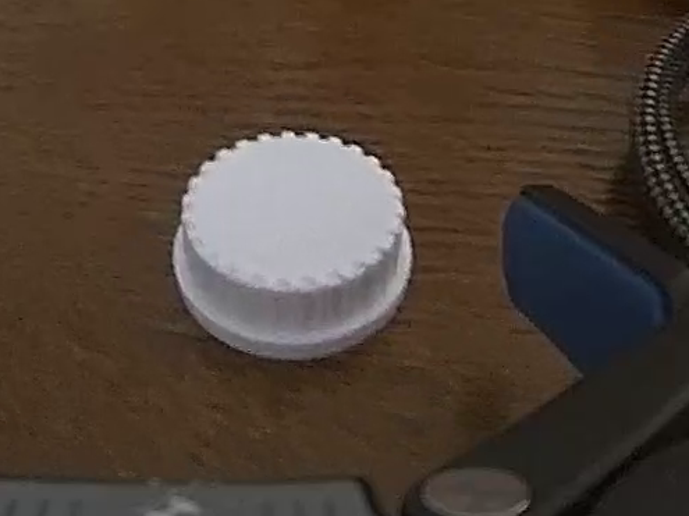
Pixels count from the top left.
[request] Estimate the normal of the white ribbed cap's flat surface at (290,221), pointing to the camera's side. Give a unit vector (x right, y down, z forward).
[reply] [0.07, -0.57, -0.82]
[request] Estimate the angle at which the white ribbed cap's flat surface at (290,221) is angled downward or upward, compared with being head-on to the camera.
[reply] 37° up
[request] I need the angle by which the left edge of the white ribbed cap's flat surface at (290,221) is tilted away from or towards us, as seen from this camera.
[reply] 3° towards
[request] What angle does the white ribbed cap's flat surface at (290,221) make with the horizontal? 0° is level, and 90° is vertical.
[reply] 6°
